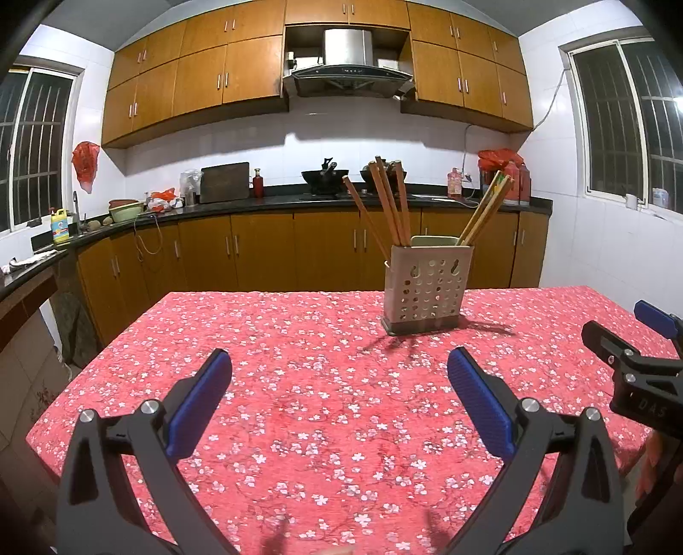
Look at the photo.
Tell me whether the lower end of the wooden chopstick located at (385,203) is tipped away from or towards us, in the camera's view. Away
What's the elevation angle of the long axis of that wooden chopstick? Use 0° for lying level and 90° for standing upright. 66 degrees
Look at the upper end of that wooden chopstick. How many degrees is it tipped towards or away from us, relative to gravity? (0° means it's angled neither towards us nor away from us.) 17 degrees towards
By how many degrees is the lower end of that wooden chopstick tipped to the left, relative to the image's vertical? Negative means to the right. -17
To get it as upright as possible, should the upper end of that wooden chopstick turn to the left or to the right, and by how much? Turn it 18 degrees right
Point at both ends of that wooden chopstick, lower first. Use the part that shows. (398,246) and (371,161)
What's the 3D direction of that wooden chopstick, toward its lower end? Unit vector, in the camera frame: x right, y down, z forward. [0.35, 0.77, 0.53]
